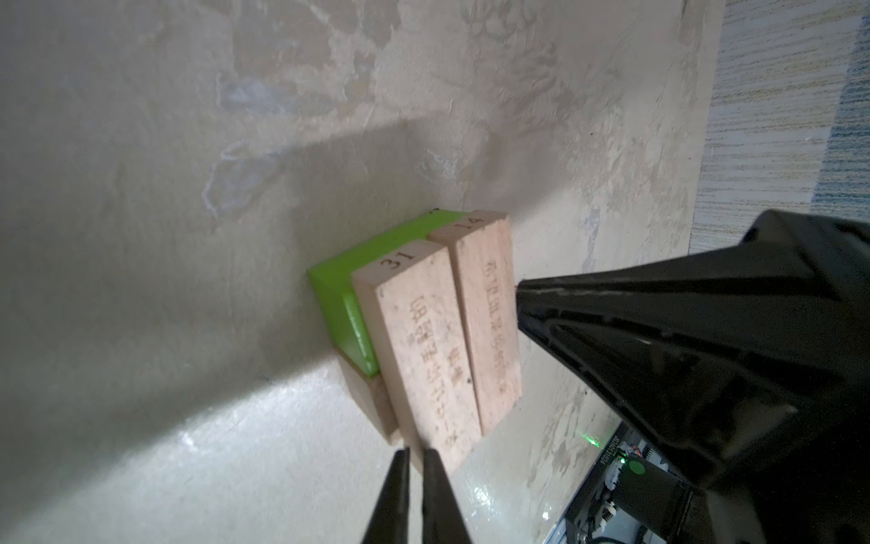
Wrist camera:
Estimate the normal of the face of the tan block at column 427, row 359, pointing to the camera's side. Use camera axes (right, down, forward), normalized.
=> (0.61, 0.21, -0.76)
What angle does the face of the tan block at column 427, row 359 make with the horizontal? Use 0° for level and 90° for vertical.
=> 3°
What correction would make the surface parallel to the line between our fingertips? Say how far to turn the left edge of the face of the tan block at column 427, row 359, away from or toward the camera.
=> turn it away from the camera by 34°
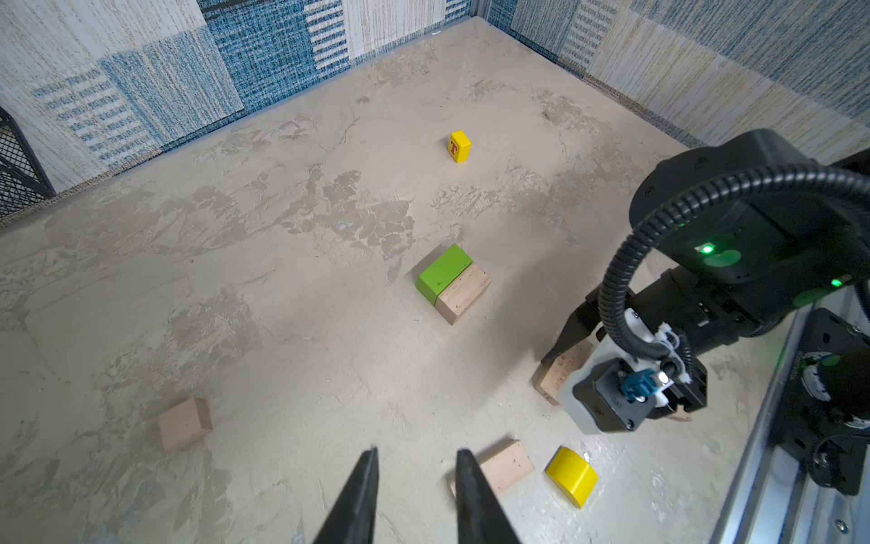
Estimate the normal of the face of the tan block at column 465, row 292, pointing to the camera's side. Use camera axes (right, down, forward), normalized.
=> (0.13, -0.46, -0.88)
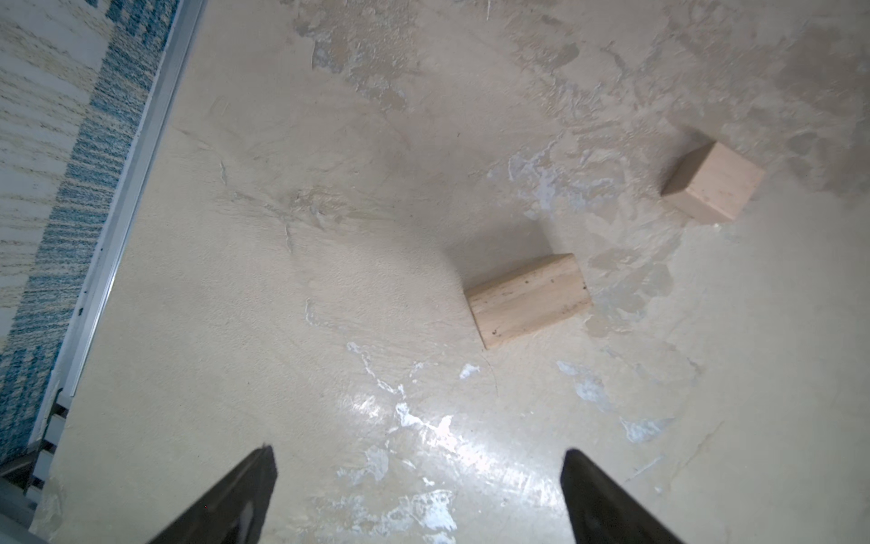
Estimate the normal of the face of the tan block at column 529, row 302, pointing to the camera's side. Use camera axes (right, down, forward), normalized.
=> (-0.05, 0.02, -1.00)
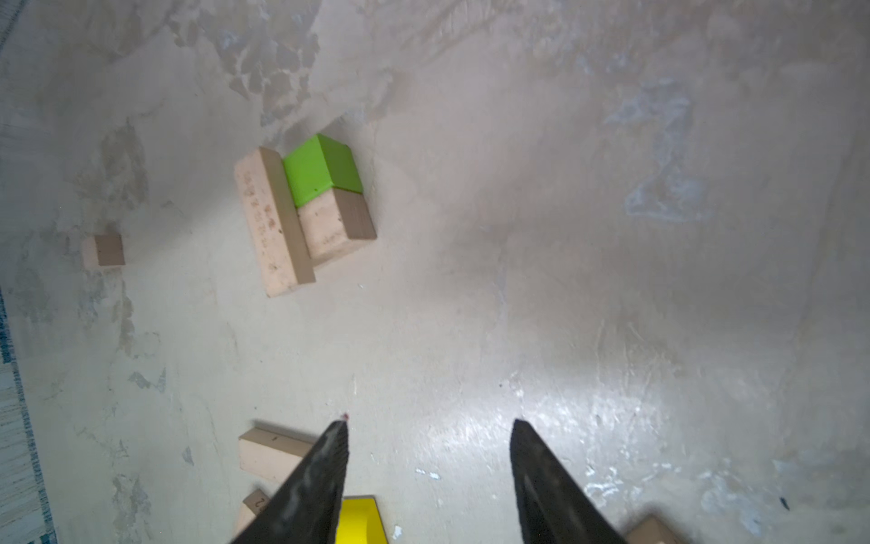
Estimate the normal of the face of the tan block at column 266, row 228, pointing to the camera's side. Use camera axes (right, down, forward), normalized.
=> (-0.38, 0.08, -0.92)
